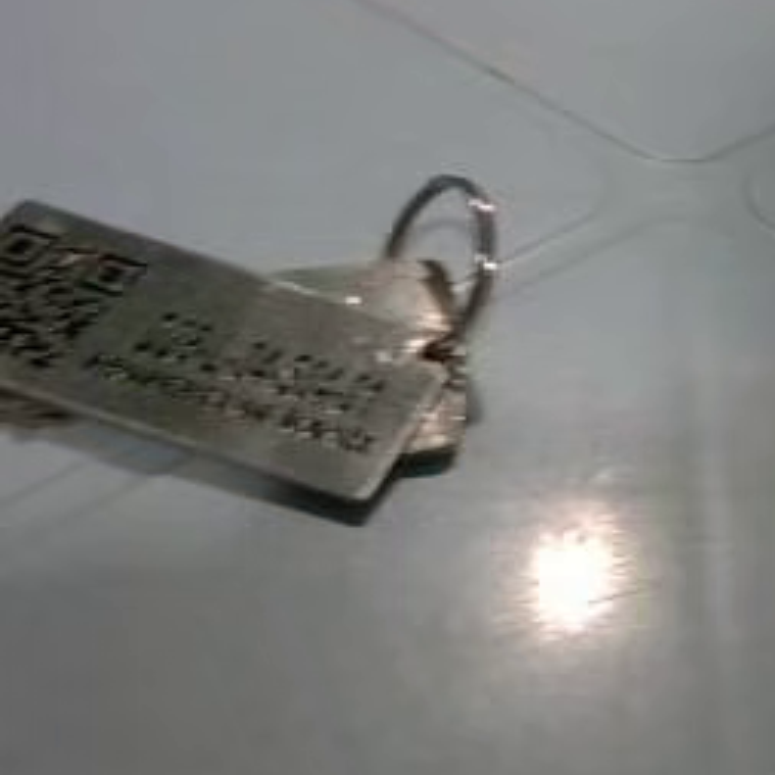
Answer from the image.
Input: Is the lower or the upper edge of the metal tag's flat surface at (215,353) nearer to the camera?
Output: the lower edge
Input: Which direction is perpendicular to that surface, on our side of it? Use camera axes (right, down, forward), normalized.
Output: [-0.04, -0.60, -0.80]
